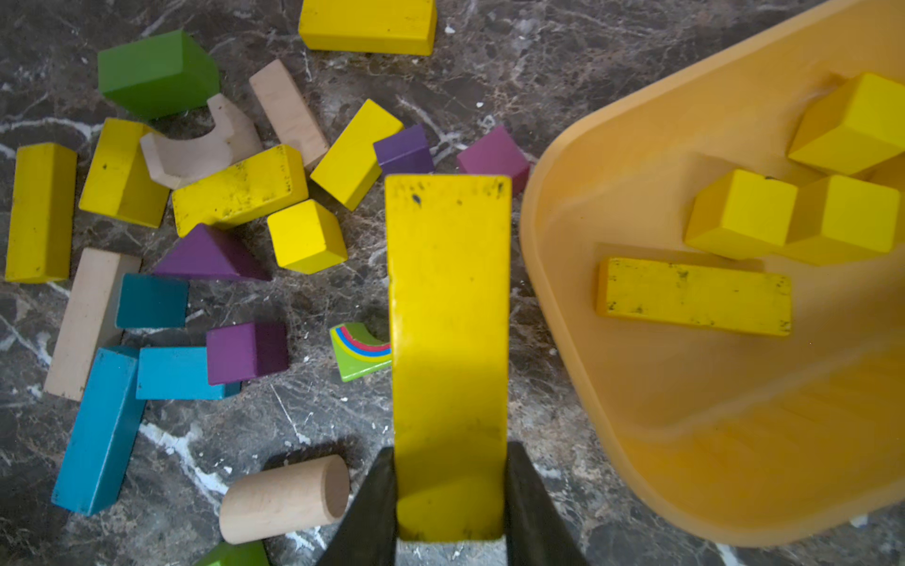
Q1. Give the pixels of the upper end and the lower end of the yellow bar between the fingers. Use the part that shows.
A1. x=446, y=174 and x=455, y=541

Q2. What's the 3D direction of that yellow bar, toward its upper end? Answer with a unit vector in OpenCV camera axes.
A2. (-0.02, -0.99, -0.15)

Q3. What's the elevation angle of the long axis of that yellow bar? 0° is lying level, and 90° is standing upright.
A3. 16 deg

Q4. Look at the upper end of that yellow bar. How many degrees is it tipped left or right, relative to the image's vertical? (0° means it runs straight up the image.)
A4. Left by 1 deg

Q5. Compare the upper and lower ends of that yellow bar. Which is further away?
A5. The lower end

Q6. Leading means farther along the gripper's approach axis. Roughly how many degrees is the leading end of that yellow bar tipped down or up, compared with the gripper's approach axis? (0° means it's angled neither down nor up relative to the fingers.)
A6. Up by 72 deg

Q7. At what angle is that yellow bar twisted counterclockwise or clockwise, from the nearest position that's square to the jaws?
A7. Counterclockwise by 2 deg

